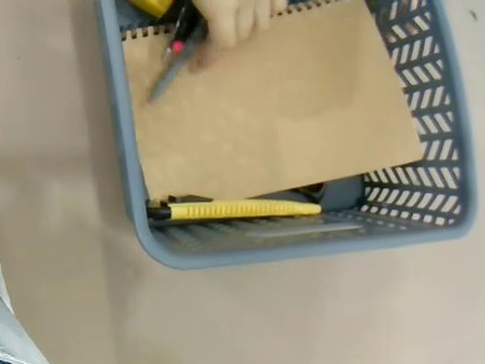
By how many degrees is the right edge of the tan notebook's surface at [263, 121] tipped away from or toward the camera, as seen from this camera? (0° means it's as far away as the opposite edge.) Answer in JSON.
{"direction": "away", "degrees": 8}

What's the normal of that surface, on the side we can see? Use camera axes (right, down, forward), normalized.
(0.09, 0.01, -1.00)

